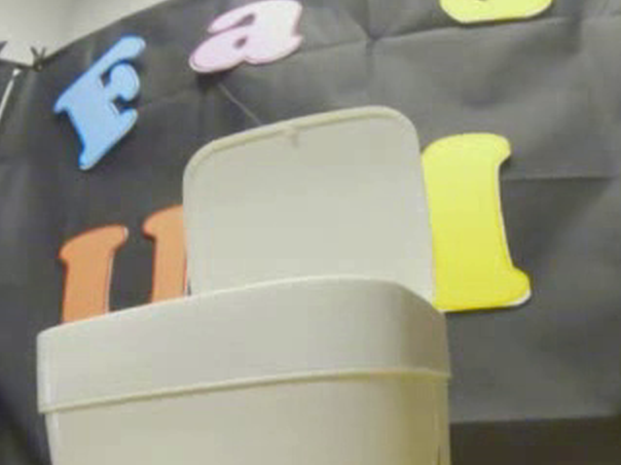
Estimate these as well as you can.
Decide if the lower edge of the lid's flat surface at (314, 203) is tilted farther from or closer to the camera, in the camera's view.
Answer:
Closer
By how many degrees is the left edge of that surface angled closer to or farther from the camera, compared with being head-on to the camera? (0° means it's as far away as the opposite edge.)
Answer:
21 degrees farther
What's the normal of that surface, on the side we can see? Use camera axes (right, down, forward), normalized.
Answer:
[-0.35, -0.21, -0.91]
